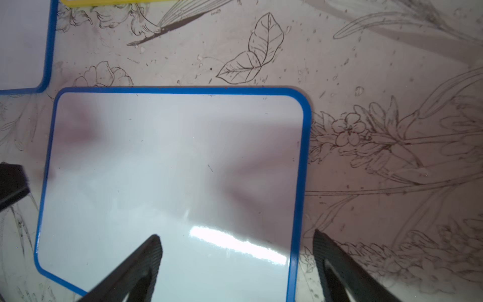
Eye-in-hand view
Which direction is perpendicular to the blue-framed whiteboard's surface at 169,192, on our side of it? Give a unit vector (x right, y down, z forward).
[-0.26, -0.04, -0.96]
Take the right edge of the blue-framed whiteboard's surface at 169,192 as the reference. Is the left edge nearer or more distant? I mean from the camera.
More distant.
